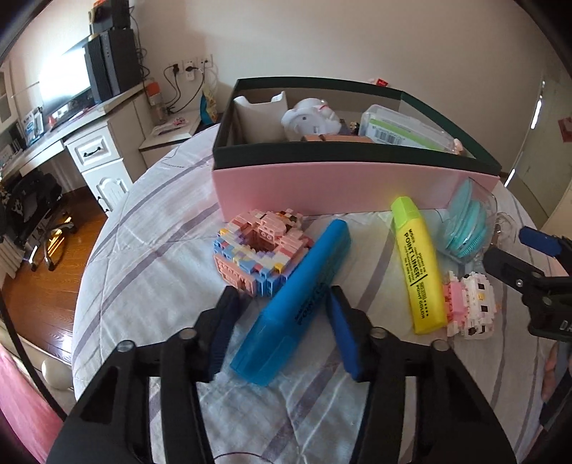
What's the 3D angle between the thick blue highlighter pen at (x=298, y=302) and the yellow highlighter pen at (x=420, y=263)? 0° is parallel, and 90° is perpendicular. 25°
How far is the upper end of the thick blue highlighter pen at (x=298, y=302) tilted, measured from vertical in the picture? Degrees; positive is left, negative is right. -33
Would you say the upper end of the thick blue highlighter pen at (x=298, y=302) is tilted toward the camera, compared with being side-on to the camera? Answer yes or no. No
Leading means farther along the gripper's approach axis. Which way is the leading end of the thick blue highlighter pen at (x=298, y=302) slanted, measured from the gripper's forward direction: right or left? Right
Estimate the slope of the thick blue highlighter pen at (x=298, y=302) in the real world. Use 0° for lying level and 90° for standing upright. 0°
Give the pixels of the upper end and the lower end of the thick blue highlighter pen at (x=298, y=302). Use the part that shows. (x=346, y=222) and (x=245, y=378)
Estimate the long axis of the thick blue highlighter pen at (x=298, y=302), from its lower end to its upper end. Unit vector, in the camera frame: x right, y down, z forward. (0.52, -0.64, 0.57)
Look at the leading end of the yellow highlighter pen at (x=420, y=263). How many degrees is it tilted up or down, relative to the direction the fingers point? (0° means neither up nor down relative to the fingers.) Up by 37°
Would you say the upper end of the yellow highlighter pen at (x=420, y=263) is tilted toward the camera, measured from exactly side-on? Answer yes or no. No
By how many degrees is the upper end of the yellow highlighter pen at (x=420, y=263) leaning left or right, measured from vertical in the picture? Left by 13°
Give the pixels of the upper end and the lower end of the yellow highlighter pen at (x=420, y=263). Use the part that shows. (x=401, y=196) and (x=431, y=332)
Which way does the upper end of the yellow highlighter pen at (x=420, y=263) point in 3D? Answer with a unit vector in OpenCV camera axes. (0.11, -0.78, 0.61)
